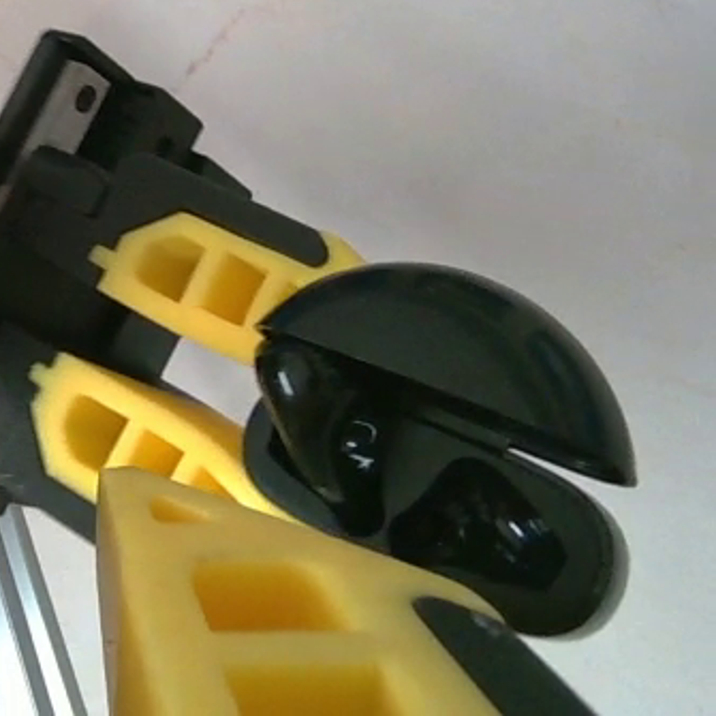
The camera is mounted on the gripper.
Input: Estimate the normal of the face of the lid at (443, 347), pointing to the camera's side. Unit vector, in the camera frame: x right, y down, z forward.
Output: [-0.23, -0.12, -0.97]
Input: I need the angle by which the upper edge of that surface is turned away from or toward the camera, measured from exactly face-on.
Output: Away from the camera by 8°
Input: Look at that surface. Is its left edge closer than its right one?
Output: No
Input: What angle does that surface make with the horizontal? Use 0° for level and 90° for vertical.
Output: 12°
